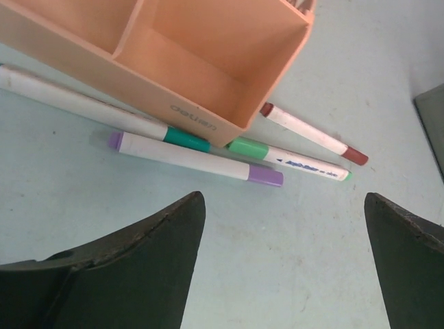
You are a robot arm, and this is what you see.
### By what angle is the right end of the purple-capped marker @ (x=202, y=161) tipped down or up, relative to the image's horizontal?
down by 13 degrees

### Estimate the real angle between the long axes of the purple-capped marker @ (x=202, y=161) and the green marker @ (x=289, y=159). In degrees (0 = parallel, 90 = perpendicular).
1 degree

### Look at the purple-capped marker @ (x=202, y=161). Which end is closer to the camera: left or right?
the left end

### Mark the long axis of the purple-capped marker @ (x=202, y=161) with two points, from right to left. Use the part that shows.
(x=283, y=180) and (x=108, y=139)

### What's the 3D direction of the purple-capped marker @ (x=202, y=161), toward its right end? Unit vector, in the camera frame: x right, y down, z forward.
x=0.91, y=0.22, z=0.35

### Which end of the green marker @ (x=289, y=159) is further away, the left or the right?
the right end

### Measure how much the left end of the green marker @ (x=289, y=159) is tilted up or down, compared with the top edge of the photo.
up by 16 degrees

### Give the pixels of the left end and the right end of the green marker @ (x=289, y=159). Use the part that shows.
(x=227, y=141) and (x=351, y=177)

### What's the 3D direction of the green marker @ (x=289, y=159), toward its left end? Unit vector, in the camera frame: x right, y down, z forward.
x=-0.92, y=-0.23, z=-0.32

